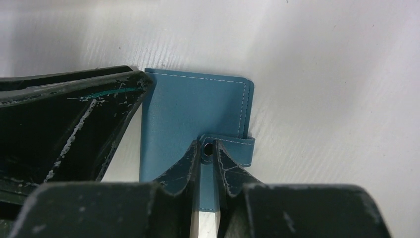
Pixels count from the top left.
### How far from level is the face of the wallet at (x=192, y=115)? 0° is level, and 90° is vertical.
4°

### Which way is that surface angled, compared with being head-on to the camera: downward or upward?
down

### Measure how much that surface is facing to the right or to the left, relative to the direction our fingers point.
2° right

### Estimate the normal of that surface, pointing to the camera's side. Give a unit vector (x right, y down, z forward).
(0.03, 0.22, -0.98)

